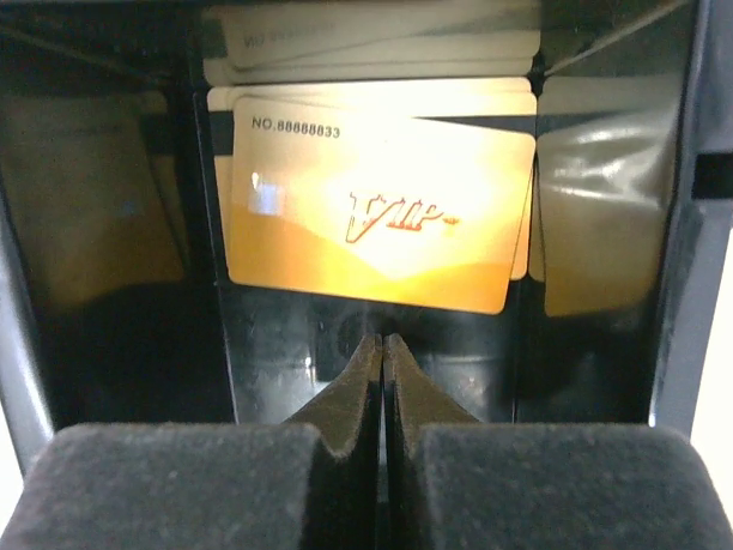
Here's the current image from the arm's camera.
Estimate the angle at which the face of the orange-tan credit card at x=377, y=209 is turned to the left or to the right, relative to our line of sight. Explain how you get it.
Normal (right, down, forward): [-0.05, 0.25, -0.97]
Result: Left by 2°

